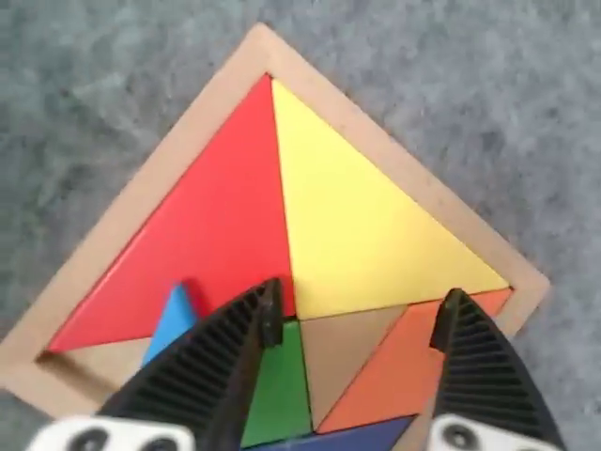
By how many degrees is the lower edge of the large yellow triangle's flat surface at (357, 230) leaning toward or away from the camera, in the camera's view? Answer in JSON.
{"direction": "away", "degrees": 5}

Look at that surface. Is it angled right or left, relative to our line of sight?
right

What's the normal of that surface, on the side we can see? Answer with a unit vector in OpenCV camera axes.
x=0.10, y=0.08, z=-0.99

